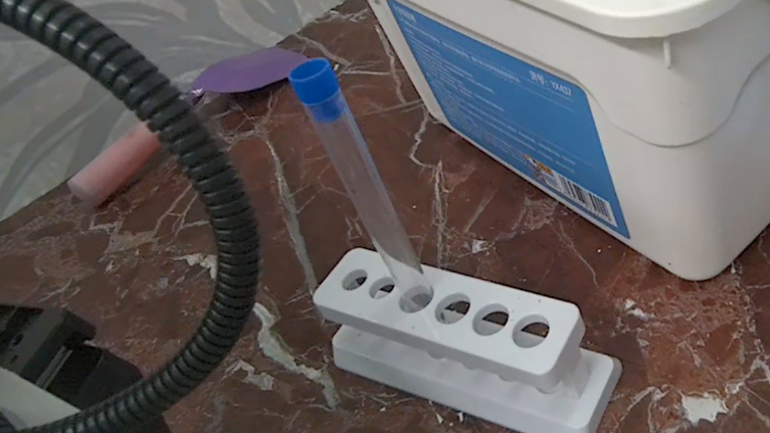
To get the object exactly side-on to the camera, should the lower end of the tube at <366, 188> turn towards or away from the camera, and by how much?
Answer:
Turn it towards the camera by 35°.
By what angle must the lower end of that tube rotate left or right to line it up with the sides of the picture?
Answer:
Turn it left by 26°.
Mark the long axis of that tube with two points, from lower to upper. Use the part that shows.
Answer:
<423, 307> and <304, 61>
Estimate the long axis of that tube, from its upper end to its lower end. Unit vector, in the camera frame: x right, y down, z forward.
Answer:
x=0.35, y=0.72, z=0.60
